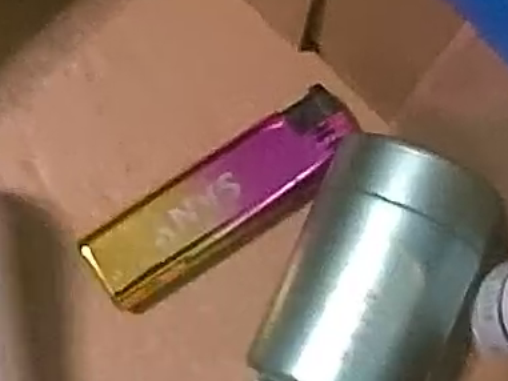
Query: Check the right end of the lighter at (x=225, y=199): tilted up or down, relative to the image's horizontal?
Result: up
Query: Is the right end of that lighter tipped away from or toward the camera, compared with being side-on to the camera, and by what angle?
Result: away by 4 deg
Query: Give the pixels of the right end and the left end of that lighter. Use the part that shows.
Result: (x=348, y=108) and (x=103, y=291)
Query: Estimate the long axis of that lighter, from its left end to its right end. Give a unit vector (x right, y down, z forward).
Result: x=0.80, y=-0.60, z=0.10
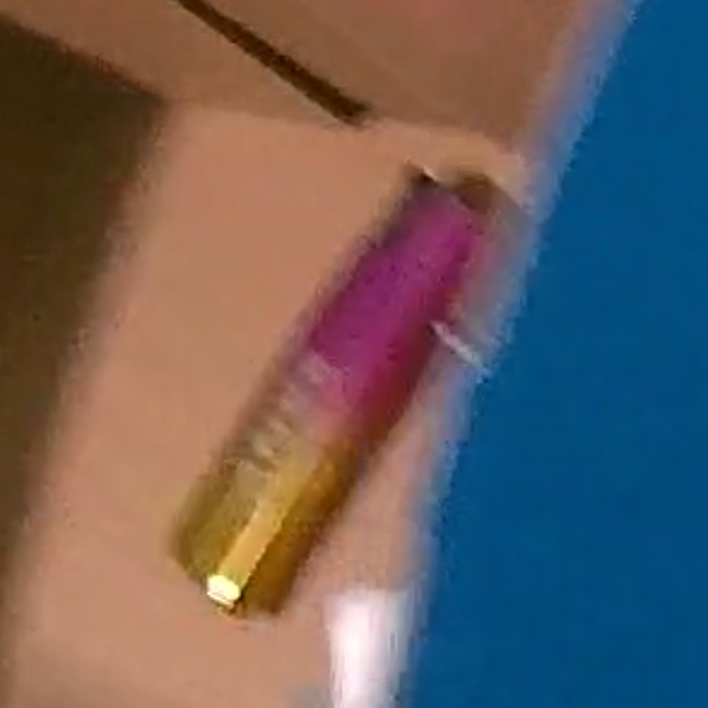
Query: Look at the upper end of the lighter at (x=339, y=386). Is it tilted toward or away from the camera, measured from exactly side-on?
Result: toward
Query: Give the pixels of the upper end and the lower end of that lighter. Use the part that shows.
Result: (x=480, y=176) and (x=213, y=605)
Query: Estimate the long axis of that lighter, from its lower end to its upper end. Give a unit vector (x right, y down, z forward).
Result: x=0.53, y=-0.83, z=-0.17
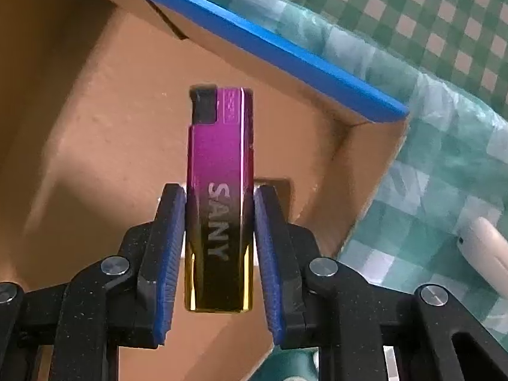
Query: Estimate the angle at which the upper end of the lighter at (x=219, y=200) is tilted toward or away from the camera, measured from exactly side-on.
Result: toward by 5 deg
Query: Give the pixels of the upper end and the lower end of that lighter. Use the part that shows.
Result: (x=219, y=85) and (x=220, y=313)
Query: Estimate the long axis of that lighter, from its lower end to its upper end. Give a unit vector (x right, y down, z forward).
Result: x=-0.01, y=-1.00, z=-0.05
